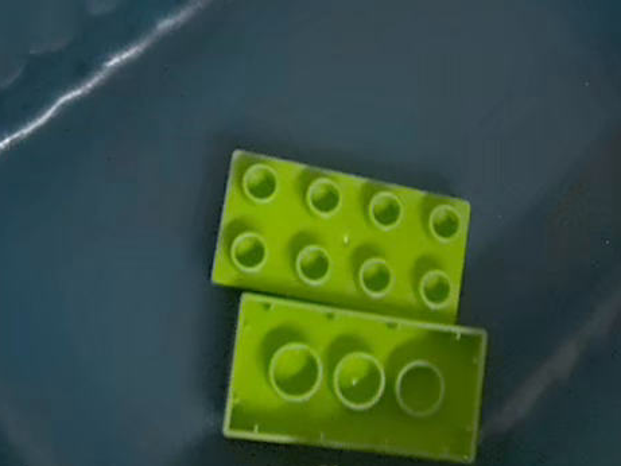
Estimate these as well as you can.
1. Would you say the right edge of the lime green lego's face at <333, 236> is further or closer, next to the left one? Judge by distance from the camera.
Further.
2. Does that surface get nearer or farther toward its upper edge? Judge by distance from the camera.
Farther.
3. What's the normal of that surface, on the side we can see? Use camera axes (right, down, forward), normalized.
(0.19, -0.16, -0.97)
